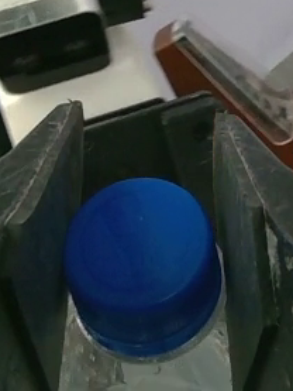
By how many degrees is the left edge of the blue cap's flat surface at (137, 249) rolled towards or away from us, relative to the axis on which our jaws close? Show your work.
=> Normal (right, down, forward): x=-0.15, y=-0.51, z=-0.85
Line between the fingertips: x=1.00, y=0.01, z=-0.02
Result: 8 degrees away.
